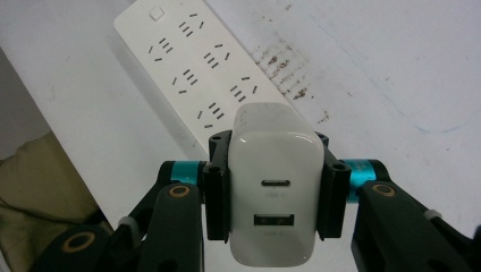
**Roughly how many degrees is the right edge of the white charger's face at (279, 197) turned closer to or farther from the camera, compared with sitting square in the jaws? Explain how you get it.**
Normal (right, down, forward): [0.00, 0.28, -0.96]
Line between the fingertips: [1.00, 0.01, 0.01]
Result: 1° closer

